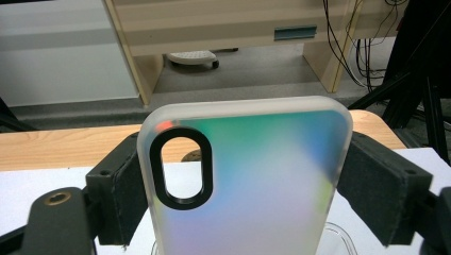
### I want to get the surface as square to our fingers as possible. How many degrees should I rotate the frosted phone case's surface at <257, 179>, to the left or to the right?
Turn it to the left by 8°

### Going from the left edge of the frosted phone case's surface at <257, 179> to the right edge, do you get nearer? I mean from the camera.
No

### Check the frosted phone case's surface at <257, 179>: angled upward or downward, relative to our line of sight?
Downward

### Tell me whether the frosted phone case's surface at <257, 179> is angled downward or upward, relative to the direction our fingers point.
Downward

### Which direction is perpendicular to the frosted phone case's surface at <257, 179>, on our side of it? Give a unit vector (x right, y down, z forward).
(0.14, 0.44, -0.89)

